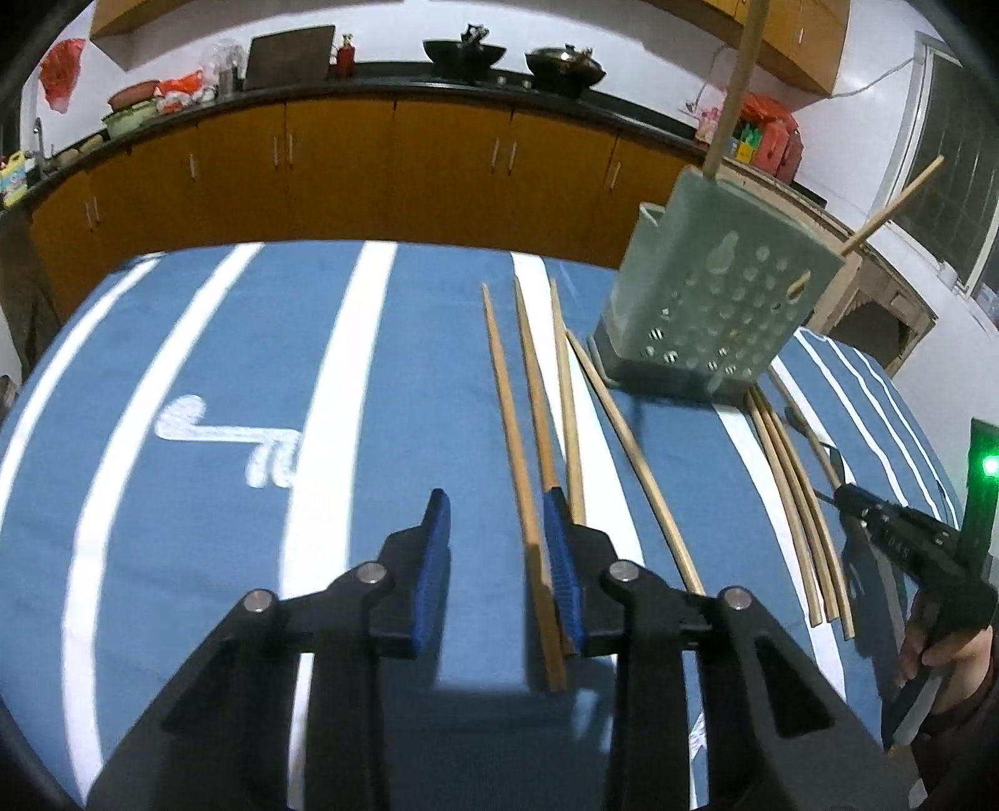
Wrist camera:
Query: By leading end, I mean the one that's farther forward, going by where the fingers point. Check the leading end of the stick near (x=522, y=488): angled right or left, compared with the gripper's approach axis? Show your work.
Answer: Ends: upper (x=484, y=284); lower (x=558, y=691)
Axis, lower to upper (right, down, forward): [-0.13, -0.76, 0.64]
Fingers: [-0.01, -0.26, 0.97]
Result: left
